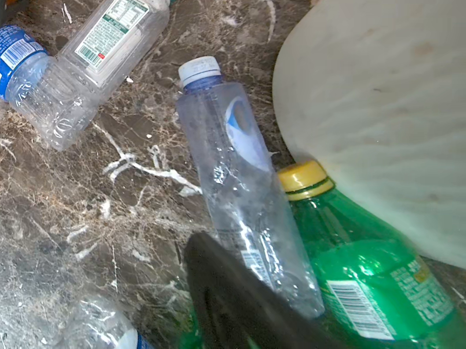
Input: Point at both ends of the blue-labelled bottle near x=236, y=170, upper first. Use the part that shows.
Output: x=191, y=60 and x=295, y=319
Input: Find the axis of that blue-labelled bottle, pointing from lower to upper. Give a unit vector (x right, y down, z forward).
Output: (-0.29, -0.96, -0.03)
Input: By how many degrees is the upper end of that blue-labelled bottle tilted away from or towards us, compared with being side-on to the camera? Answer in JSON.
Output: {"direction": "towards", "degrees": 1}
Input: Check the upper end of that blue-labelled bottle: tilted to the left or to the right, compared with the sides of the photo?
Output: Left.
